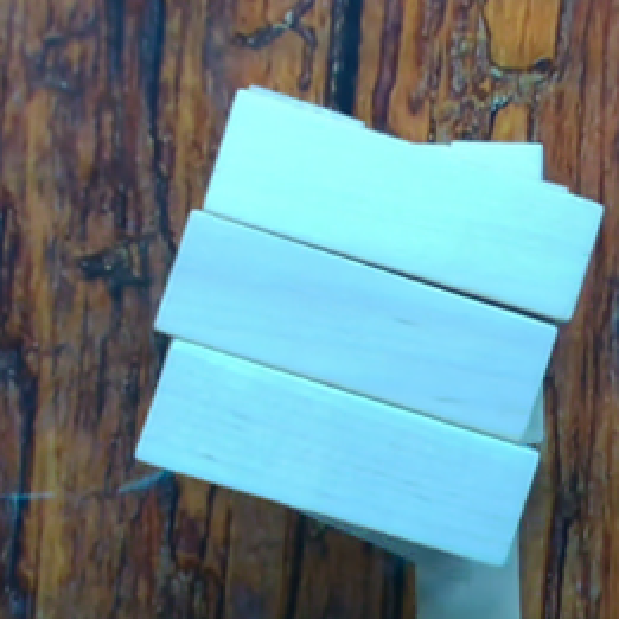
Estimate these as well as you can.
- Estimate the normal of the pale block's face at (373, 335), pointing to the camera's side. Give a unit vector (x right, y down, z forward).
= (-0.09, -0.05, -0.99)
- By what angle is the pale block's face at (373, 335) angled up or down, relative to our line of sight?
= up by 1 degree
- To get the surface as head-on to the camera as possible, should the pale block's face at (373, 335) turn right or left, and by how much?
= turn it right by 2 degrees
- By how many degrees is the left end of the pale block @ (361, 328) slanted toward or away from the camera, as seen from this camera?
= away by 3 degrees
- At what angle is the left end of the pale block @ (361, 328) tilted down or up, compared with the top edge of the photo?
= up by 17 degrees
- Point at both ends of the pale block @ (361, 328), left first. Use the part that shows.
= (172, 269) and (542, 384)
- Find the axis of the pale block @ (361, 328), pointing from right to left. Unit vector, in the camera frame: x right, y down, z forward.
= (-0.95, -0.30, 0.10)
